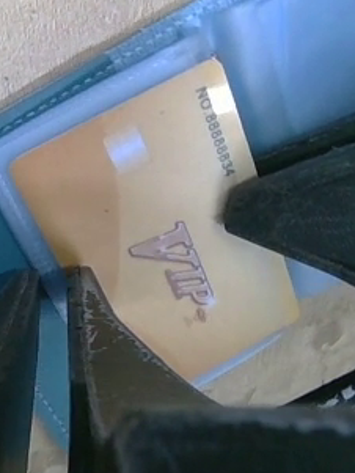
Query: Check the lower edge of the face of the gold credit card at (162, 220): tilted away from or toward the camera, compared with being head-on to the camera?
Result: away
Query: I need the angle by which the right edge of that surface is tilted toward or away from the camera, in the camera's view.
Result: away by 25 degrees
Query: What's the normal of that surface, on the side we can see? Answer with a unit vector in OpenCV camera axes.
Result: x=0.42, y=0.37, z=-0.83
